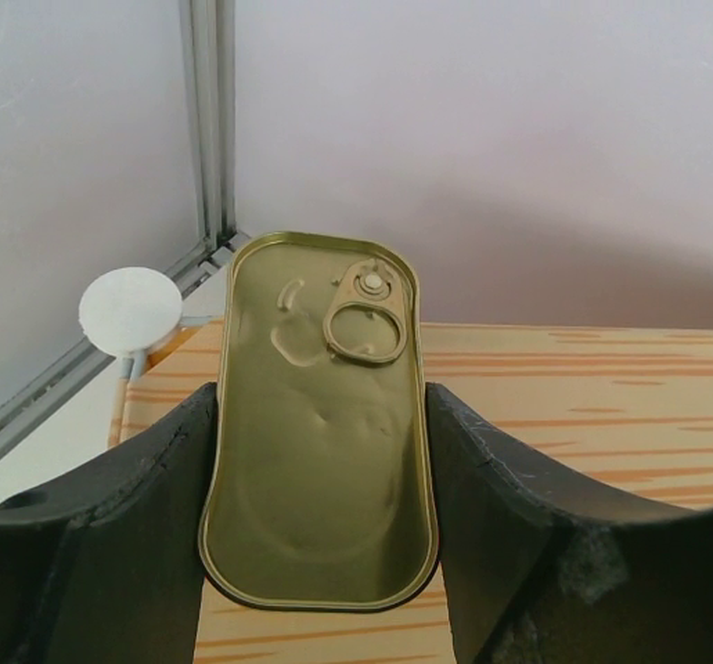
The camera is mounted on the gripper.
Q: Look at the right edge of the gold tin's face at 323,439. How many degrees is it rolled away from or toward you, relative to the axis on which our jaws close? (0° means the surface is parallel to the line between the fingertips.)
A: Away by 10 deg
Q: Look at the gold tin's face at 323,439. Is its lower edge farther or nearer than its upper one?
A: Nearer
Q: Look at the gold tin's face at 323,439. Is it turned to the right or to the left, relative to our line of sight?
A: Right
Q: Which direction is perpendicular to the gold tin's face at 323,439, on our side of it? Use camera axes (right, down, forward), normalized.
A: [0.20, -0.49, -0.85]
